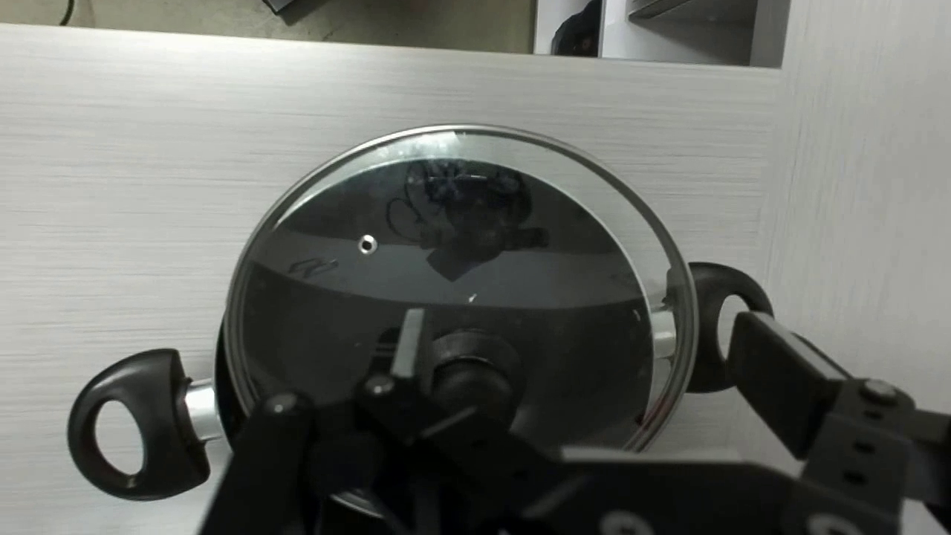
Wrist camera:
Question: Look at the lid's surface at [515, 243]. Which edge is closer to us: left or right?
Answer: The left edge

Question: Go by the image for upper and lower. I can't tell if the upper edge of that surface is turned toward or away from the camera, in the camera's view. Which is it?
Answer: Toward the camera

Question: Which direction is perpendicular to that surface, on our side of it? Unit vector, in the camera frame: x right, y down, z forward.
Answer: x=0.07, y=0.26, z=-0.96

